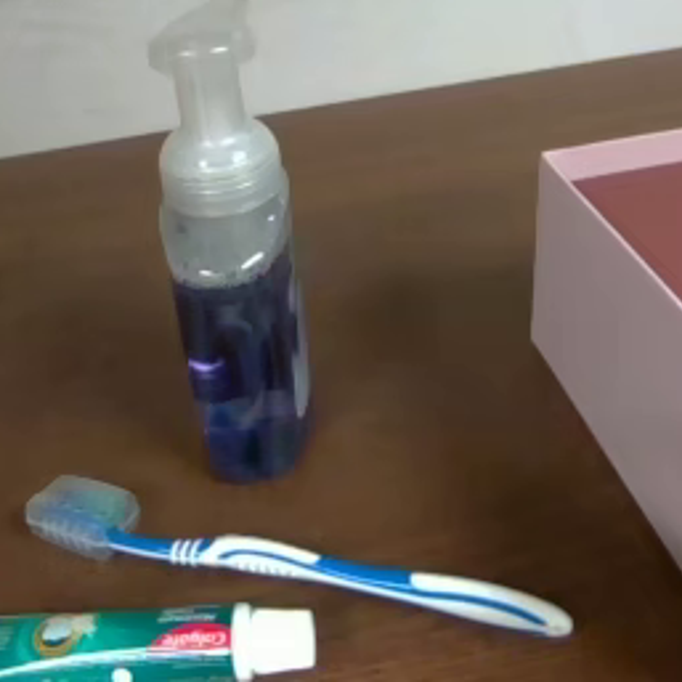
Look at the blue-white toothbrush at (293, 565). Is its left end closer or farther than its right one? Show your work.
Ends: left (25, 512); right (572, 618)
Axis, right to left (right, down, forward): (-0.97, -0.10, 0.24)
Result: Farther.
